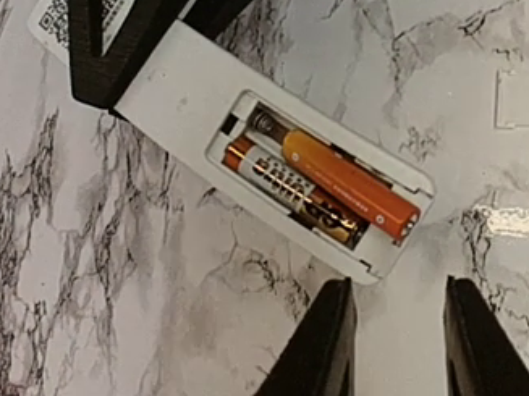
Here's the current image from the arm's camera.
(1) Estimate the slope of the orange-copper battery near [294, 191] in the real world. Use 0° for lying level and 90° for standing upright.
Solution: 12 degrees.
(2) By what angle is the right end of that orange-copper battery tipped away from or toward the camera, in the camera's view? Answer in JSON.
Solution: {"direction": "toward", "degrees": 13}
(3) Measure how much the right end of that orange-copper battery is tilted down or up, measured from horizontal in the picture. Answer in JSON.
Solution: {"direction": "down", "degrees": 36}
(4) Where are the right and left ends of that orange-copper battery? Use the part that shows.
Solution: [360, 237] and [230, 143]
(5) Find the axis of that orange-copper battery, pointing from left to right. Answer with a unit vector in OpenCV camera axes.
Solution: [0.77, 0.58, -0.25]
